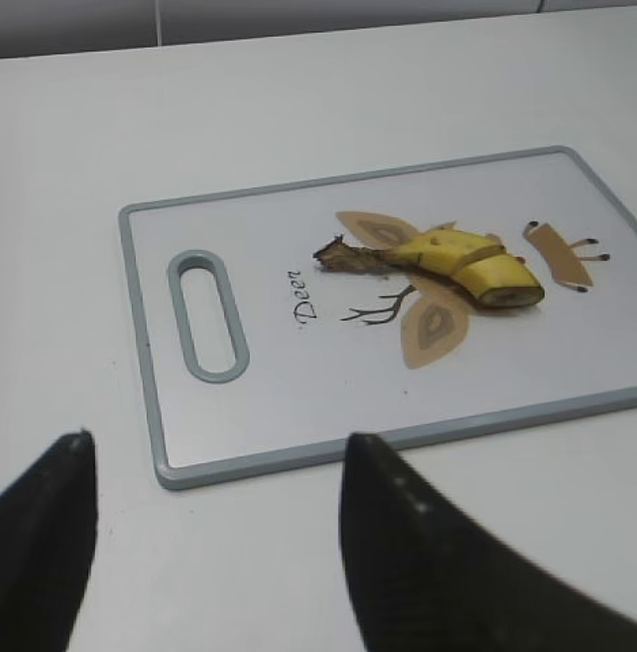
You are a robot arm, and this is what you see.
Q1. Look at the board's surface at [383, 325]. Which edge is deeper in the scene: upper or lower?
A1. Upper.

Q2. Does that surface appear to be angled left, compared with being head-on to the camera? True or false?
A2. False.

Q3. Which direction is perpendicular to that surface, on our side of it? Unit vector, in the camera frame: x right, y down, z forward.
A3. (0.11, -0.61, -0.78)

